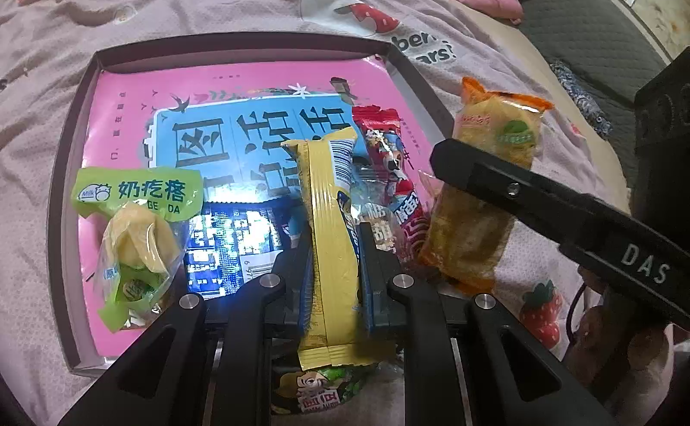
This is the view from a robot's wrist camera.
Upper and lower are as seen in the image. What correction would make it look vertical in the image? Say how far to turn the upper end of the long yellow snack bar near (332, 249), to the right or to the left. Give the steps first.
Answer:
Ends: upper (324, 128); lower (341, 368)
Result: Turn it 4 degrees right
